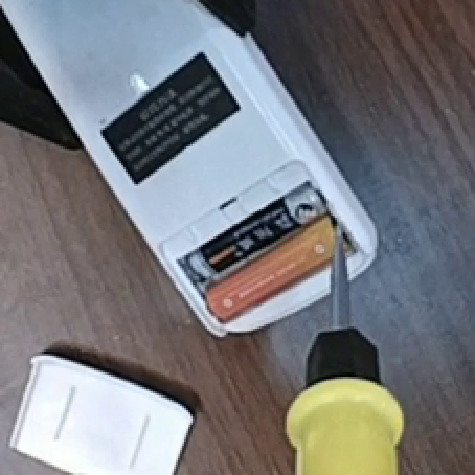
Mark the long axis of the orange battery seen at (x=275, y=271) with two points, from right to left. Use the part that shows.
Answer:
(x=340, y=233) and (x=210, y=309)
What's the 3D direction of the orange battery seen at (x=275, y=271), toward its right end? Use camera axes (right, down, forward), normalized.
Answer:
(0.79, -0.49, -0.36)
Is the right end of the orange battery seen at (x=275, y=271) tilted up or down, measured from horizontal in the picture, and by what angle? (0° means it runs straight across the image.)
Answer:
30 degrees up
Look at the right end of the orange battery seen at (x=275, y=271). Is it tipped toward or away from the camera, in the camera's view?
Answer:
toward
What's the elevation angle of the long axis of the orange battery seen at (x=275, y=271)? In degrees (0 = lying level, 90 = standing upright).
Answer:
21 degrees
